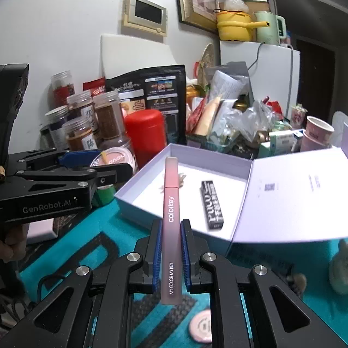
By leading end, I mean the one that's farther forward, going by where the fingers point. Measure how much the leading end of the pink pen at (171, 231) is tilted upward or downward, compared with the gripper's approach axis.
upward by 40°
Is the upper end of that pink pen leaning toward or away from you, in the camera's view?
away from me
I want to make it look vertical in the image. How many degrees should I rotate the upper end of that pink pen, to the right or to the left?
turn it to the right by 1°
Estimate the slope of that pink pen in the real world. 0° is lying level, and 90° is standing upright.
16°
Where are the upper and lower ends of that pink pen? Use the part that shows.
(170, 156) and (172, 304)
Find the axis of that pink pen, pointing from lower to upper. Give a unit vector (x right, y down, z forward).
(-0.02, -0.80, 0.60)
